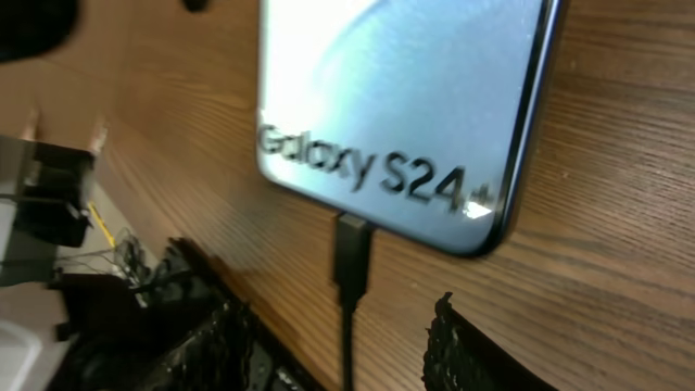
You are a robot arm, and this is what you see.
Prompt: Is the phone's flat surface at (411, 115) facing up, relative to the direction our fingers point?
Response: yes

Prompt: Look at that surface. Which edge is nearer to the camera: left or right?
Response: right

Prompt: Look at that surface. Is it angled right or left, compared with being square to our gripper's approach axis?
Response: left

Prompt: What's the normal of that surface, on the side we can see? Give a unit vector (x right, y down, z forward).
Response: x=-0.64, y=0.14, z=-0.75

